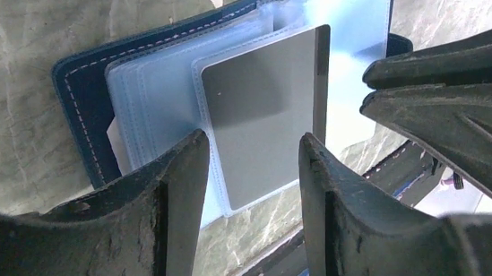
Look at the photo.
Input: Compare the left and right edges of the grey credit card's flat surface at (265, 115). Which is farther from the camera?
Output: right
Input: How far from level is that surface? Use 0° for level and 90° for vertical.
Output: 8 degrees
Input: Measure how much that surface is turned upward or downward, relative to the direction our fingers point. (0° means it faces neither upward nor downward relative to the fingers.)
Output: 20 degrees up
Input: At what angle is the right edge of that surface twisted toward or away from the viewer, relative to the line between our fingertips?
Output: 34 degrees away
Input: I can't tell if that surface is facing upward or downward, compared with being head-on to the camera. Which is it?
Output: down
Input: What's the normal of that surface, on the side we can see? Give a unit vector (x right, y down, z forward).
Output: [0.52, 0.52, -0.68]
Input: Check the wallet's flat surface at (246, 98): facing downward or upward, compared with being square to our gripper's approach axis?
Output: up
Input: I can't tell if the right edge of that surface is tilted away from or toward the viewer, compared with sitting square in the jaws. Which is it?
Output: away
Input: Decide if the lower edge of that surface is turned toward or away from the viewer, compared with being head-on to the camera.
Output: away
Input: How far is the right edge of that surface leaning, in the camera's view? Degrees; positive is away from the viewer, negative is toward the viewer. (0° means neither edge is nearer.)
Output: 37
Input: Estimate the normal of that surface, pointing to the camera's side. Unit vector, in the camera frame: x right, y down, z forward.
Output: [0.54, 0.48, -0.69]
